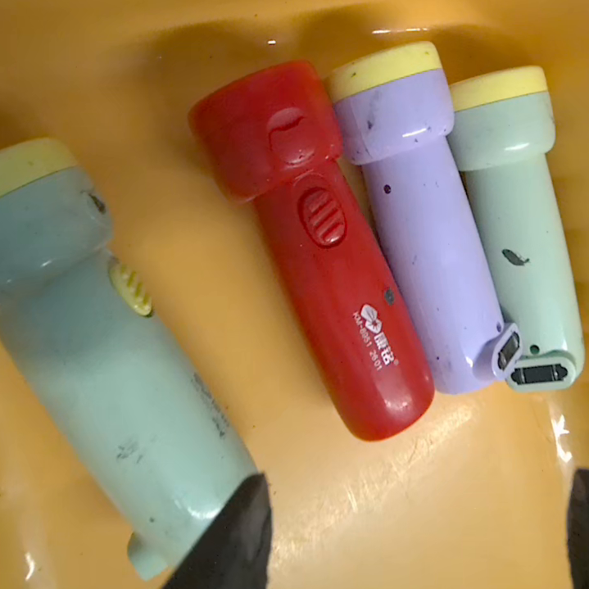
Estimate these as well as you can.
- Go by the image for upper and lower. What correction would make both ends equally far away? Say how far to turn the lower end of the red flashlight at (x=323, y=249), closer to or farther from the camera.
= turn it closer to the camera by 9°
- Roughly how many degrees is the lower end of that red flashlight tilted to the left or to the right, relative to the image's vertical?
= to the right by 26°
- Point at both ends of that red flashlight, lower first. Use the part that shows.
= (x=407, y=426) and (x=241, y=78)
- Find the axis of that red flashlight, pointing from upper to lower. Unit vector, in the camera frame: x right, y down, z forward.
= x=0.47, y=0.87, z=0.18
